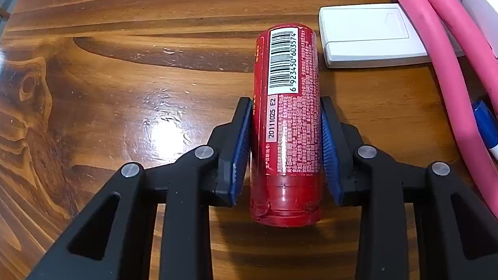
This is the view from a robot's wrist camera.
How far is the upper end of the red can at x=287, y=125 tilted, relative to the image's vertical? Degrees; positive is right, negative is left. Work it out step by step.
Ends: upper x=286, y=23; lower x=286, y=226
Result: 0

